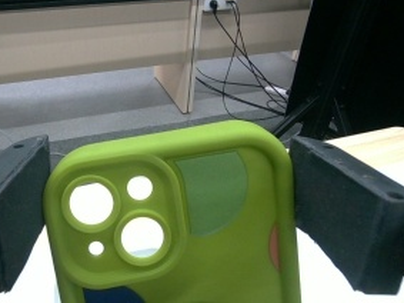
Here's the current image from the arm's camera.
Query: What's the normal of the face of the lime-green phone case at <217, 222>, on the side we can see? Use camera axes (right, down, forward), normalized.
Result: x=0.23, y=0.20, z=-0.95
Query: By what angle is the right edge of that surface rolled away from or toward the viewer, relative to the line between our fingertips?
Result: 2° away from the viewer
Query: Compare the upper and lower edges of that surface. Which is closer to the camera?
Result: the upper edge
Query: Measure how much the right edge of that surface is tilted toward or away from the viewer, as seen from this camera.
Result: 17° away from the viewer
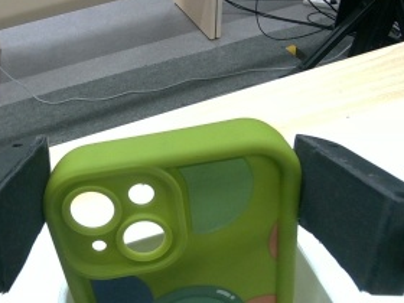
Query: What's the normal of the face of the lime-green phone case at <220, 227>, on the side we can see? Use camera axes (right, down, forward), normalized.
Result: x=0.19, y=0.34, z=-0.92
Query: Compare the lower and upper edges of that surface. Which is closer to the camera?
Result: the upper edge
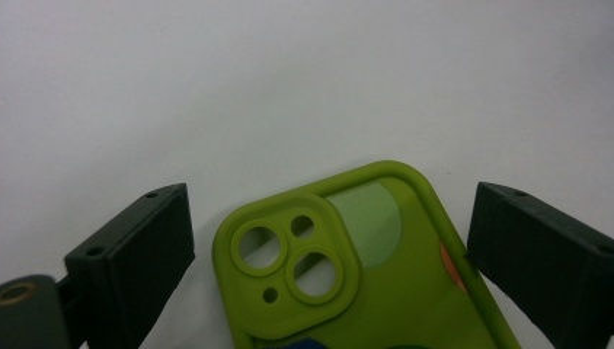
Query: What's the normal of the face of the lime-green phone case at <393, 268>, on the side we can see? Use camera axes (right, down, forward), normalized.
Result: x=0.08, y=-0.40, z=-0.91
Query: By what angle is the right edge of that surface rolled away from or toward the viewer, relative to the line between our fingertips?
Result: 4° away from the viewer
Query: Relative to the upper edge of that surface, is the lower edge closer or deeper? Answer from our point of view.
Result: closer
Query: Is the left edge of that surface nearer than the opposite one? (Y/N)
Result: Y
